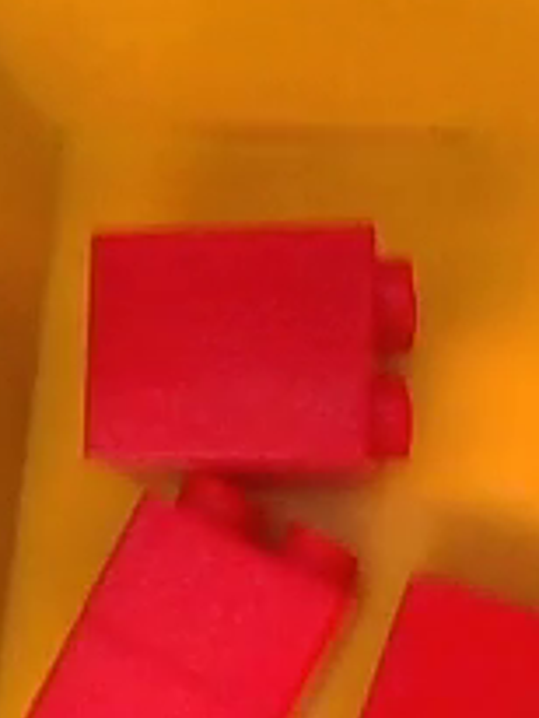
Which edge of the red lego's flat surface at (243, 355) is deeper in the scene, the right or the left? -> Left.
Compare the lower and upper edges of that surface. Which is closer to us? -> Lower.
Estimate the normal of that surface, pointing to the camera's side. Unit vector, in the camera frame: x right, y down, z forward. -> (-0.12, -0.19, -0.97)
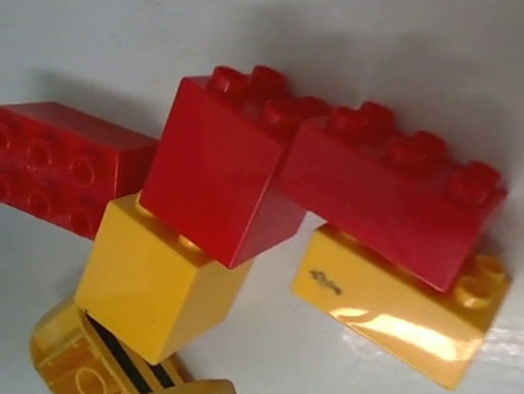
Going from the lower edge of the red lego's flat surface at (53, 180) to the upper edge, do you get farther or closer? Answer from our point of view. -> Closer.
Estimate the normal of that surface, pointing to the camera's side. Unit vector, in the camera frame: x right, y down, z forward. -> (-0.55, 0.20, -0.81)
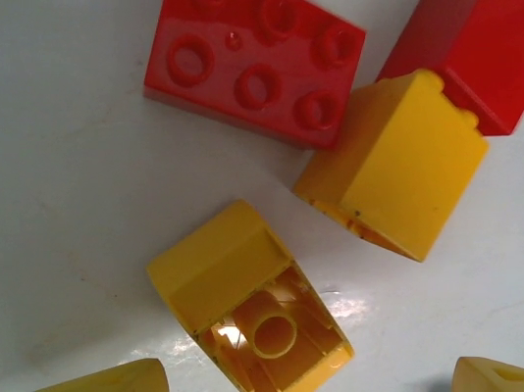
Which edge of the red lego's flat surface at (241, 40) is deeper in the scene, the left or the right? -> Right.
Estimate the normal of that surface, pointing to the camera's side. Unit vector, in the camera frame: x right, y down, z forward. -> (0.28, 0.13, -0.95)
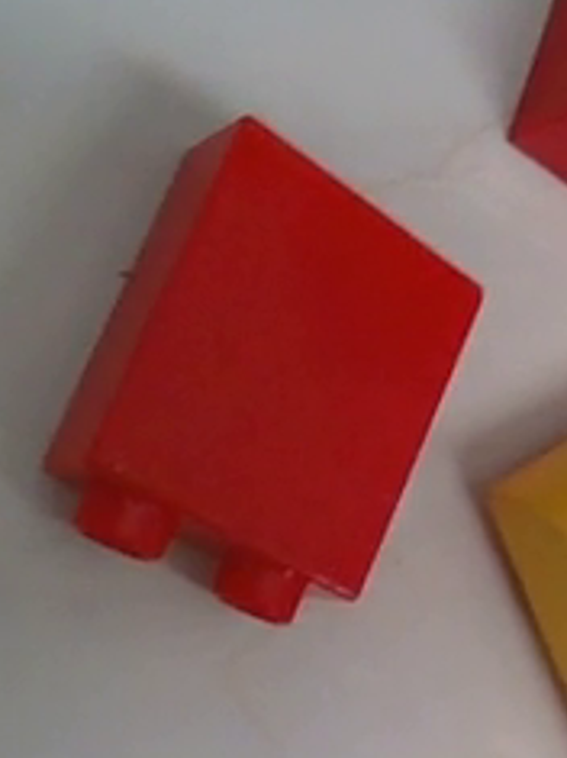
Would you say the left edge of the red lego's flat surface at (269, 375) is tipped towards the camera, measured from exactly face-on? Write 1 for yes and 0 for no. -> 1
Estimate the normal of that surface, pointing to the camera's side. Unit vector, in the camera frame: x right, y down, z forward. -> (0.42, -0.10, -0.90)
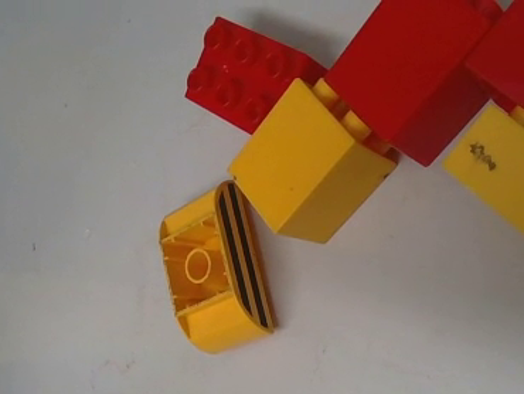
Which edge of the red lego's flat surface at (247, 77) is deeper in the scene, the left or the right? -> Left.
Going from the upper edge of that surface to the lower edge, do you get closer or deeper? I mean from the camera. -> Closer.
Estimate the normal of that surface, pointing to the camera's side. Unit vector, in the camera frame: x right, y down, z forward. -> (-0.60, -0.17, -0.78)
